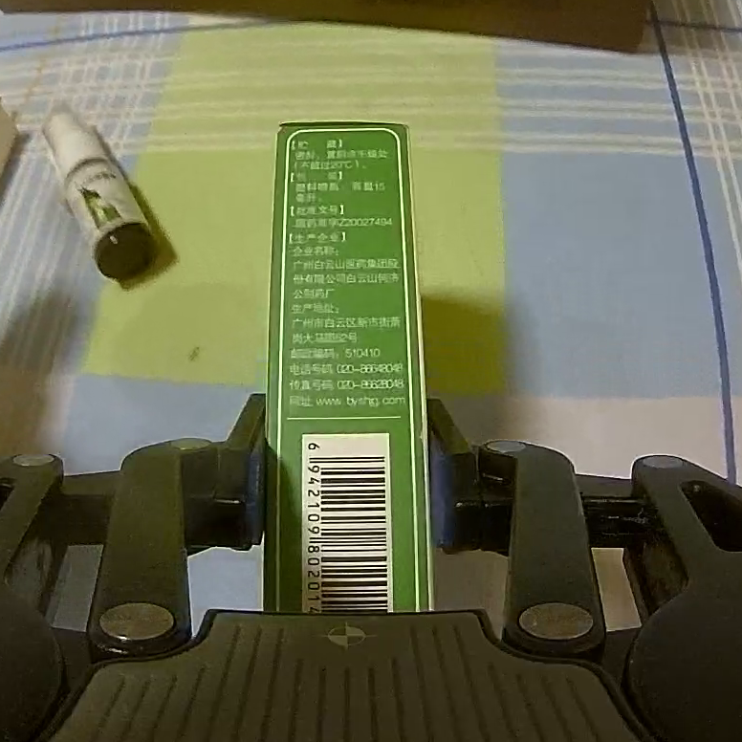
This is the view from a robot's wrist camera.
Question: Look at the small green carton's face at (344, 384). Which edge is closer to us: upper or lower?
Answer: lower

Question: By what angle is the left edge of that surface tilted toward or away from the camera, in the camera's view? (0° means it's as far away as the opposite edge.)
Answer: 2 degrees away

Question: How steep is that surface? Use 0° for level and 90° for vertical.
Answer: 6 degrees

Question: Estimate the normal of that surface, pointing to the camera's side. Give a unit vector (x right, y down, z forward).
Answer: [0.00, -0.29, -0.96]

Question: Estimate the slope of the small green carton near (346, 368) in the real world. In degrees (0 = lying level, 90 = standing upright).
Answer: 3 degrees

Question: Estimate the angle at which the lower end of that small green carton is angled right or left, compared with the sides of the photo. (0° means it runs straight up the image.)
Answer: 2 degrees right

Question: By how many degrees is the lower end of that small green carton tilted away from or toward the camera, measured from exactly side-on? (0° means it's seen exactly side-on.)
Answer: 19 degrees toward

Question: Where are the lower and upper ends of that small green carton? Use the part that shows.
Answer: (356, 613) and (338, 122)

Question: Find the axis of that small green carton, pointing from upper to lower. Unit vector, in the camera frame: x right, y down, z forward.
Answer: [0.05, 0.96, -0.29]

